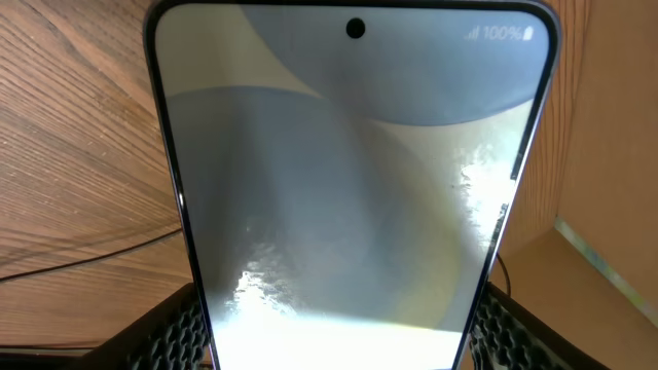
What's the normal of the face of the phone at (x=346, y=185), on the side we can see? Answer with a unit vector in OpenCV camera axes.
(0.00, 0.45, -0.89)
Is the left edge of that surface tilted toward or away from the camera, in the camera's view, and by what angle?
3° toward
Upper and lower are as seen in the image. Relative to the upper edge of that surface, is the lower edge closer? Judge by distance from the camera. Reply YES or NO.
NO
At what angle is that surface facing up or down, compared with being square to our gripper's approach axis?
1° down
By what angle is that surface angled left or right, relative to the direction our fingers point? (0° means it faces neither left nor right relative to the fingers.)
0°
